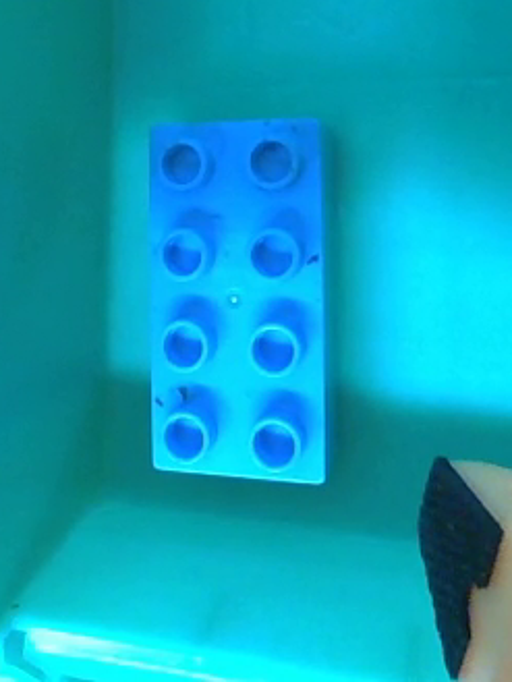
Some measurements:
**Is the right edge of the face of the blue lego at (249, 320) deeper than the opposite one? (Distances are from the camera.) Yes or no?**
No

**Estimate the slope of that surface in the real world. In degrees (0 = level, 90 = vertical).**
1°

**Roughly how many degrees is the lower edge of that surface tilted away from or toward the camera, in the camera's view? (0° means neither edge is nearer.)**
Away by 7°

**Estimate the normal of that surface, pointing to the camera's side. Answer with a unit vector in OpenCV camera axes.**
[-0.22, 0.14, -0.96]

